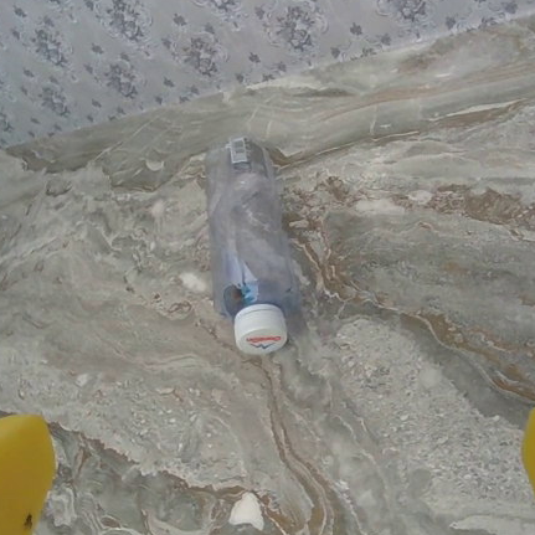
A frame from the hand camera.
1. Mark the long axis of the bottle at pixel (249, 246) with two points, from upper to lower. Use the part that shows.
(233, 138) and (264, 353)
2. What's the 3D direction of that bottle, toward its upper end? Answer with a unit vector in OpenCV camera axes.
x=-0.14, y=-0.84, z=0.53
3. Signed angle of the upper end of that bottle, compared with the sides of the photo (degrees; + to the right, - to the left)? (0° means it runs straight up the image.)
-8
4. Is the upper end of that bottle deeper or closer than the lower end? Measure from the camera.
deeper
